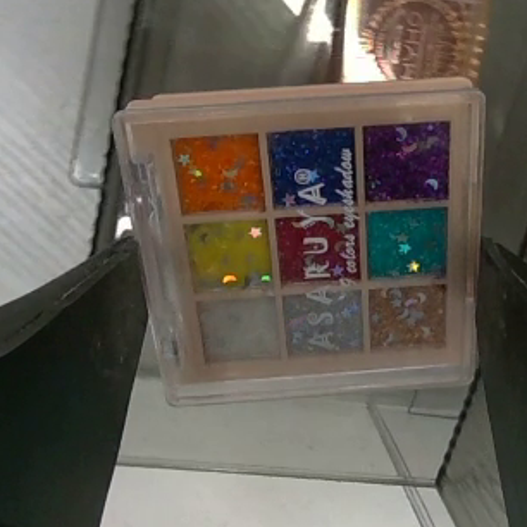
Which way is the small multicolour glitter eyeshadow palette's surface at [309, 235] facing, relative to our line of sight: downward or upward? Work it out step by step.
Normal (right, down, forward): (-0.04, 0.53, -0.85)
Result: down
